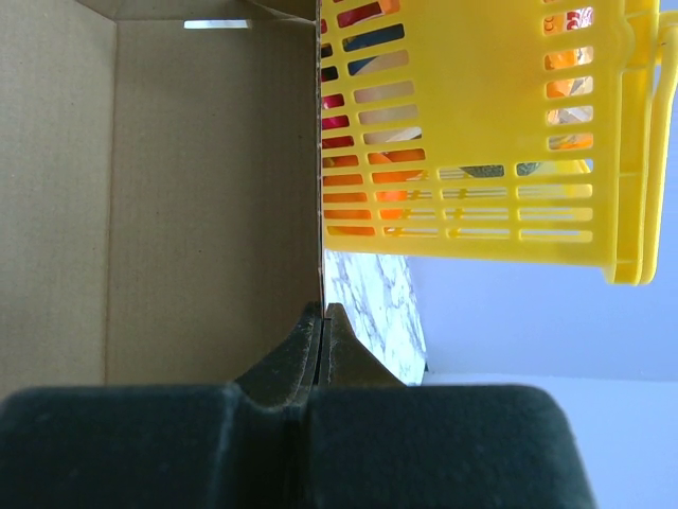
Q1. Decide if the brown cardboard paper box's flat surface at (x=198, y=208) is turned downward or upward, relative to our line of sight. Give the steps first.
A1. Normal (right, down, forward): (-0.05, -0.07, -1.00)
Result: upward

